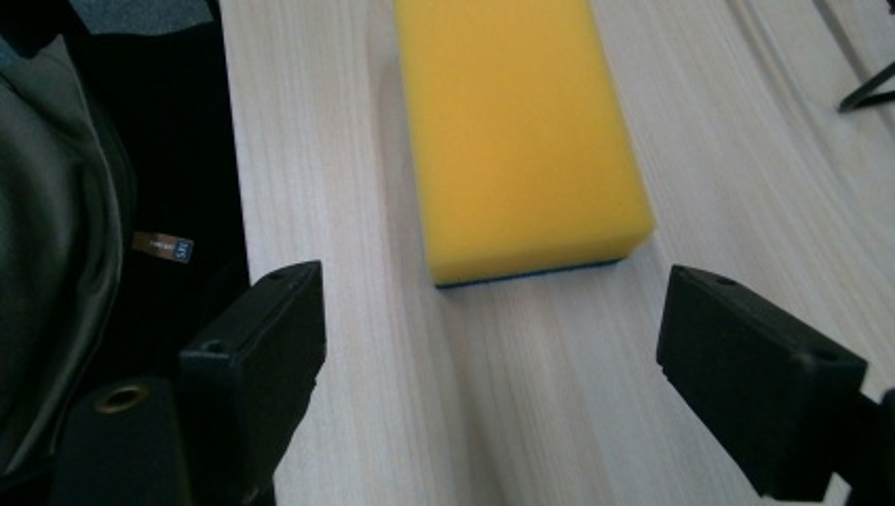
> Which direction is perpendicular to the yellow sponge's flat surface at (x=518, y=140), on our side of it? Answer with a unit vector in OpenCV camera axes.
x=-0.04, y=-0.27, z=-0.96
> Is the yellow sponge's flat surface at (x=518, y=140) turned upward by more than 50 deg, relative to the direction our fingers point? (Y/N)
N
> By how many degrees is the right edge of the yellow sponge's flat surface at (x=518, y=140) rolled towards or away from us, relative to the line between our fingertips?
3 deg towards us
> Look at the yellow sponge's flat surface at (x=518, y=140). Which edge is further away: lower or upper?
the upper edge
